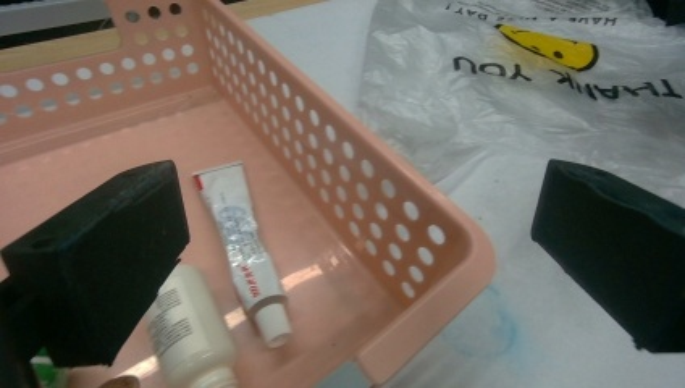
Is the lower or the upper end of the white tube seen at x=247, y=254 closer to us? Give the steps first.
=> Ends: lower x=278, y=345; upper x=217, y=166
Axis, upper to lower (right, down, forward): [0.43, 0.67, -0.61]
Result: lower
